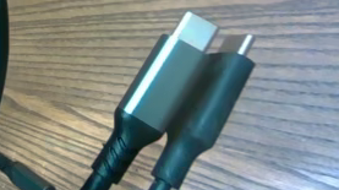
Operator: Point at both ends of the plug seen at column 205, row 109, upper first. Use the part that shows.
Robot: column 247, row 34 and column 164, row 182
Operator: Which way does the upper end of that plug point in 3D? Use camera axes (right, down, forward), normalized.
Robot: x=0.46, y=-0.88, z=0.10
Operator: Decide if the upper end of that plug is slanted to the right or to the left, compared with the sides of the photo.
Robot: right
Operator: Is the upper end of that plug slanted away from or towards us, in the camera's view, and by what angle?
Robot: 6° away
